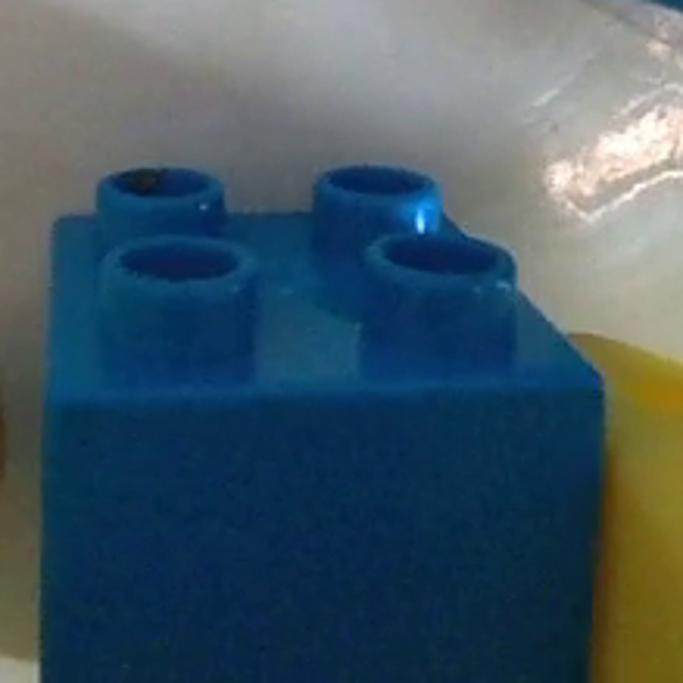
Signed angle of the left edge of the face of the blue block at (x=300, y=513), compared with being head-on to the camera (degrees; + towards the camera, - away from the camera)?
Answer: 12
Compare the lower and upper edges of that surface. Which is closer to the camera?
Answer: the upper edge
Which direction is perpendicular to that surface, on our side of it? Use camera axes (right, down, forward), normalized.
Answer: x=0.21, y=0.40, z=-0.89
